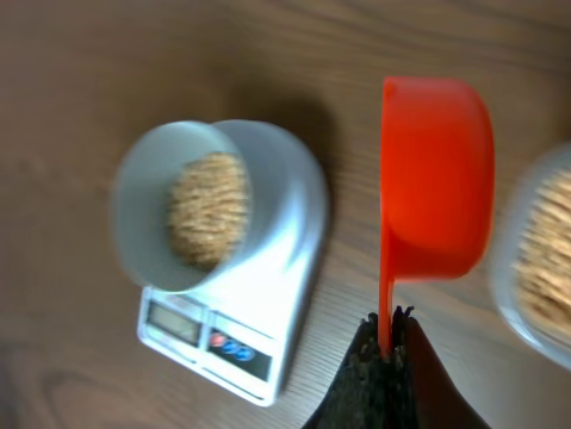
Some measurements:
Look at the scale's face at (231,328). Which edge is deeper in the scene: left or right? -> Left
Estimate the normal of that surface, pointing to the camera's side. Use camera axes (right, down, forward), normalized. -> x=-0.55, y=0.02, z=-0.84
